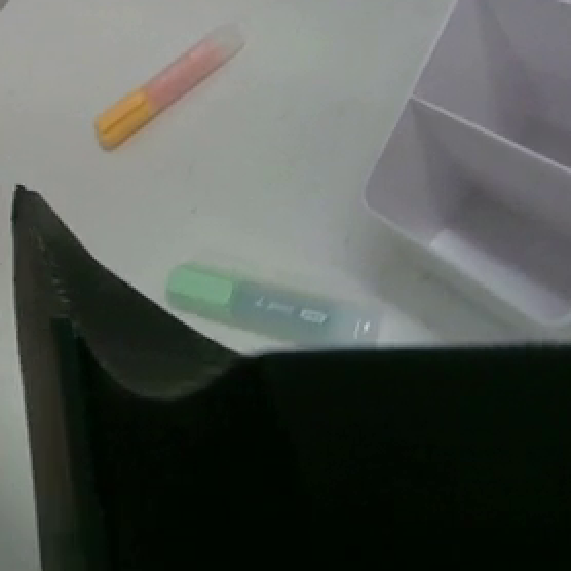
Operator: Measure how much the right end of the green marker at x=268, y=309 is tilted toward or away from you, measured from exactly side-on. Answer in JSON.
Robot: {"direction": "toward", "degrees": 27}
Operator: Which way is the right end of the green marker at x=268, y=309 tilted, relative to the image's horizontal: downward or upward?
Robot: down
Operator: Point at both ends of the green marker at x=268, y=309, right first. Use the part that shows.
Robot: x=377, y=337 and x=168, y=283
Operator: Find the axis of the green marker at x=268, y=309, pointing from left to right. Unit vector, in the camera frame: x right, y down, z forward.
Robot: (0.88, 0.18, -0.44)
